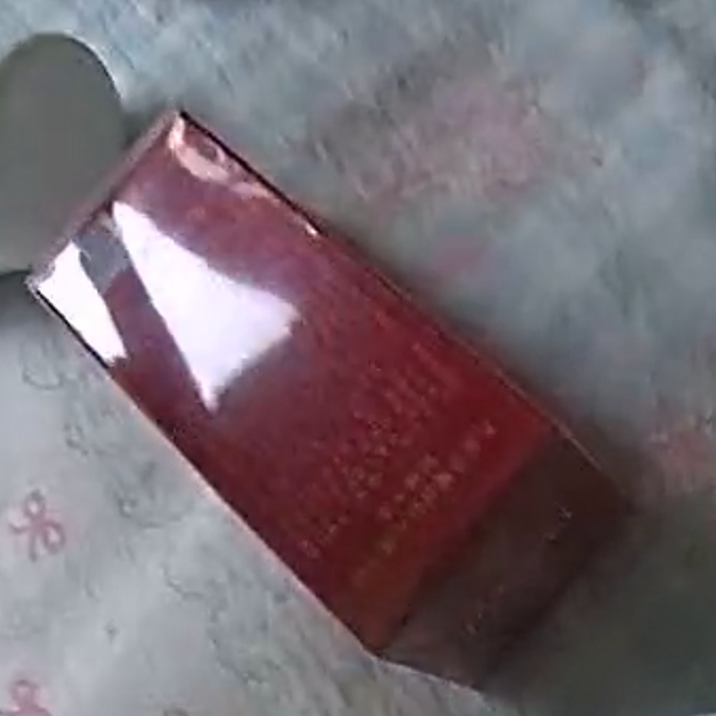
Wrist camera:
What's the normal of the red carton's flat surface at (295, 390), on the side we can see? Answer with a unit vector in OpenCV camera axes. (-0.44, -0.35, -0.83)
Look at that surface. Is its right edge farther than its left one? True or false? False.
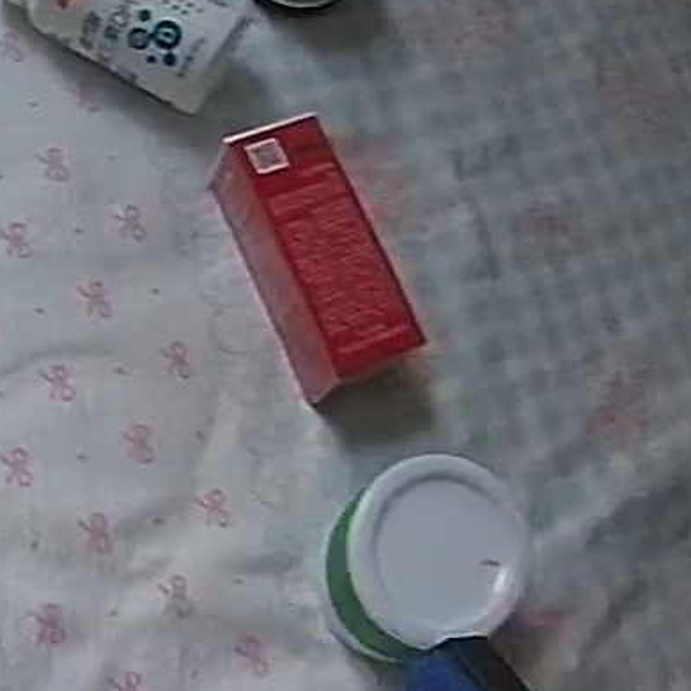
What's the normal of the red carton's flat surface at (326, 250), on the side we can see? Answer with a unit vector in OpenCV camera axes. (0.30, -0.29, -0.91)
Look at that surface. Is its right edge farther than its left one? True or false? True.
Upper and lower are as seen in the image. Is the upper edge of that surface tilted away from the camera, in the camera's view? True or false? True.
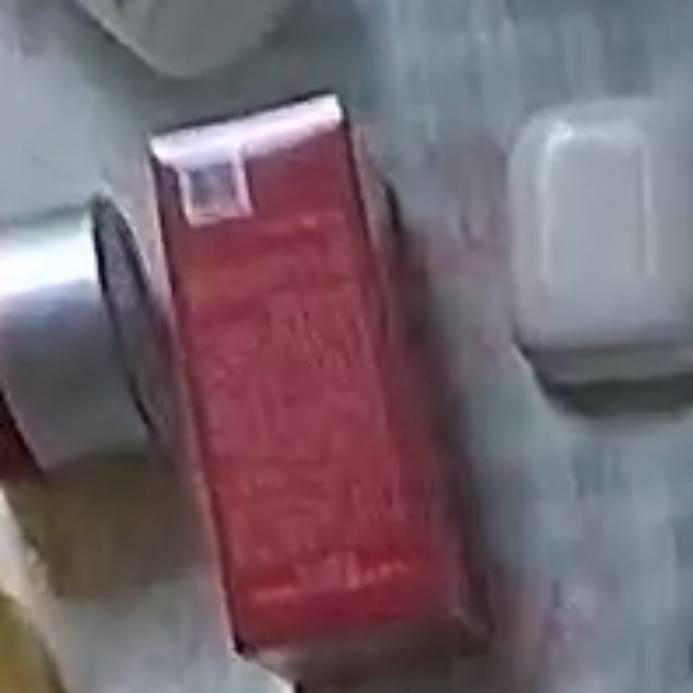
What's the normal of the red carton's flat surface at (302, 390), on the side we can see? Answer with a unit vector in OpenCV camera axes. (-0.22, -0.29, -0.93)
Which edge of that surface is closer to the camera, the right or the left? The right edge.
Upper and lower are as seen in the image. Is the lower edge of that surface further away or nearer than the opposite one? Nearer.
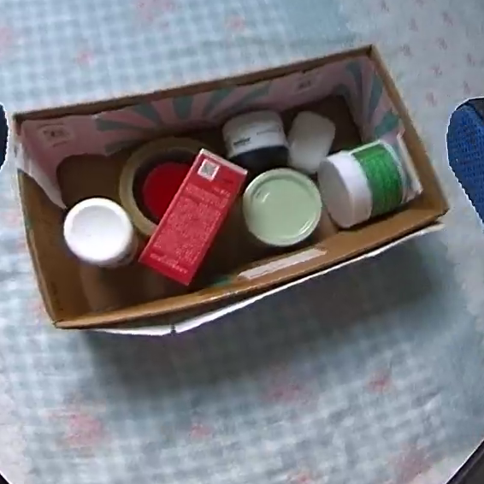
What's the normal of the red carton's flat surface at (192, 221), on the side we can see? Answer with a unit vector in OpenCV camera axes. (0.17, -0.11, -0.98)
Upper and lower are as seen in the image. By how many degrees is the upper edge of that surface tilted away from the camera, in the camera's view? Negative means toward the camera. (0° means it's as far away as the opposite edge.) 8
